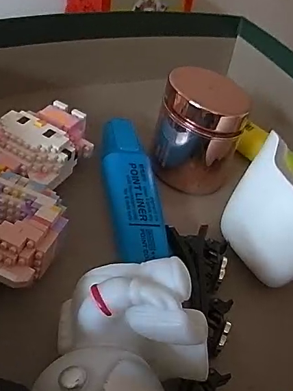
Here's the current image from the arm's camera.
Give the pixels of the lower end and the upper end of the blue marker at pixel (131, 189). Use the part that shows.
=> (146, 261) and (113, 119)
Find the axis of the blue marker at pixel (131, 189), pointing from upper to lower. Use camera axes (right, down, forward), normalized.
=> x=0.19, y=0.76, z=-0.62
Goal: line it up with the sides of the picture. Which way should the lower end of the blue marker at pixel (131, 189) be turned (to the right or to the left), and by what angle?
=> turn it to the left by 13 degrees
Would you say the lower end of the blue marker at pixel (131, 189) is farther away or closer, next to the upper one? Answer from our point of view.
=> closer
